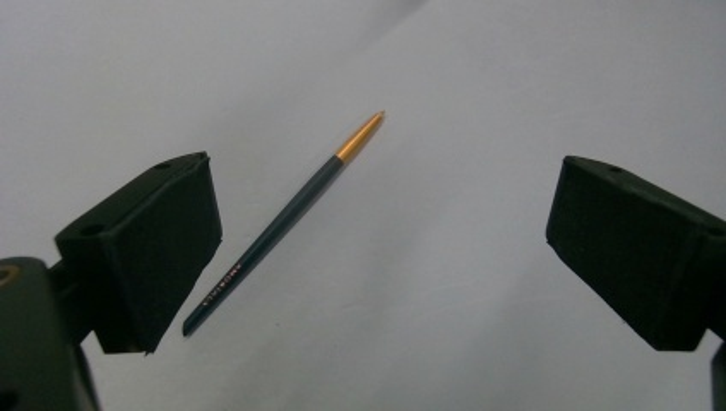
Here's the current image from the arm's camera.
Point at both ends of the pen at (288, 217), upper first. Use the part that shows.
(383, 112) and (183, 334)
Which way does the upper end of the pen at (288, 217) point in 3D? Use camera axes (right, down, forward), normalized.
x=0.62, y=-0.73, z=0.29
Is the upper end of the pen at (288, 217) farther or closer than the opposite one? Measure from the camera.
Farther
